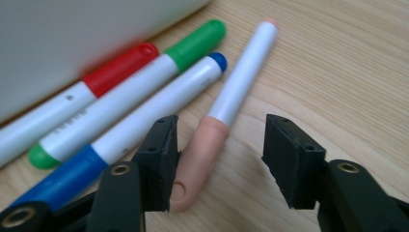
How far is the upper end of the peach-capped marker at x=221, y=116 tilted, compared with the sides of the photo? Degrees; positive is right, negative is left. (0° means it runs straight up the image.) 28
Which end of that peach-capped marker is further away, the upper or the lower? upper
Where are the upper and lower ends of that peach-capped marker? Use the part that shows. x=272, y=19 and x=171, y=211
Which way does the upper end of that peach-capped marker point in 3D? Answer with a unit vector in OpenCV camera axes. (0.46, -0.80, 0.38)
